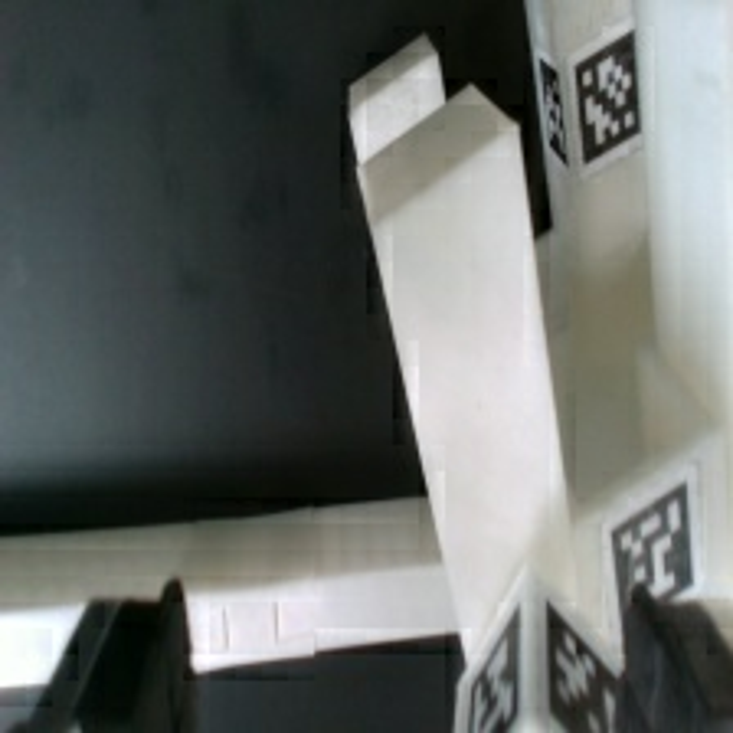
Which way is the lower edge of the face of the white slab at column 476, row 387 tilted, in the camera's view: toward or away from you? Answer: Away
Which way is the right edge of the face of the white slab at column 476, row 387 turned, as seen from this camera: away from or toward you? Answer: Away
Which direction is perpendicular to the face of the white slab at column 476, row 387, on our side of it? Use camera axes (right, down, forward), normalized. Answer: (0.10, 0.41, -0.91)
